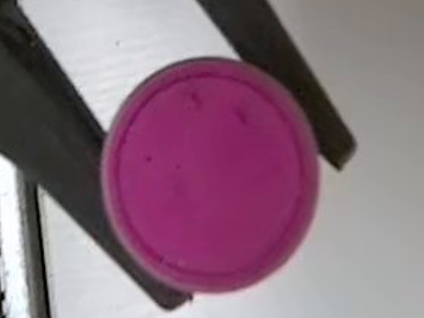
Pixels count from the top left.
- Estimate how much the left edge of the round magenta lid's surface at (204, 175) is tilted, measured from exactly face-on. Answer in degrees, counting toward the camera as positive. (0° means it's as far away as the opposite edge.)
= -2
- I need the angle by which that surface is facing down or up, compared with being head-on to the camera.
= down by 4°
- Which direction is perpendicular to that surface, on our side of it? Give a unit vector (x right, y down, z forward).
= (-0.02, 0.05, -1.00)
